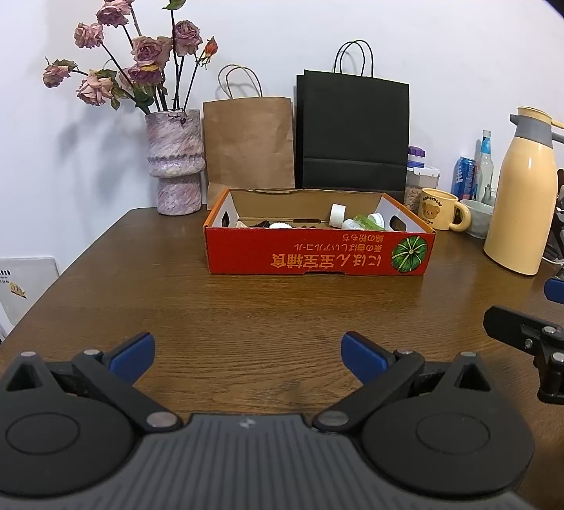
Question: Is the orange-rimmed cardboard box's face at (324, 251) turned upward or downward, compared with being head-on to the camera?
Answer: Down

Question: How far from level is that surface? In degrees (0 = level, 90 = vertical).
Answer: 87°

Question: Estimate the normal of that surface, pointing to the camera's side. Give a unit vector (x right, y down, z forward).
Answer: (0.04, 0.48, -0.87)

